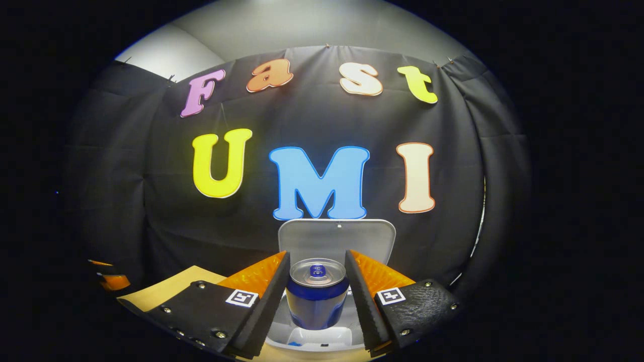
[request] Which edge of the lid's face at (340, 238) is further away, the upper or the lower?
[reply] lower
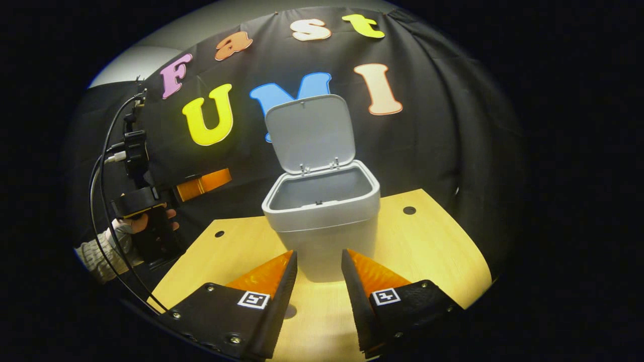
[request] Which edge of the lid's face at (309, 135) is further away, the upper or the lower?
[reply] lower
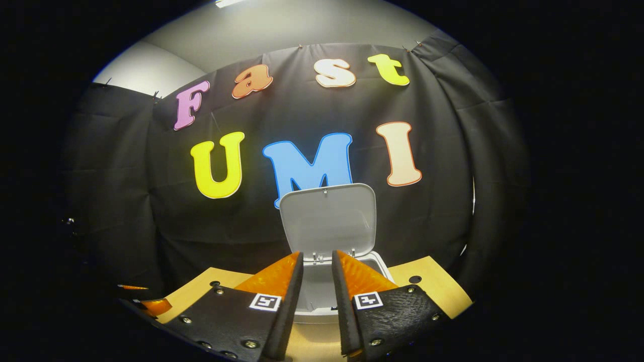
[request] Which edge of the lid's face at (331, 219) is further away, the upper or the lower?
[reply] lower
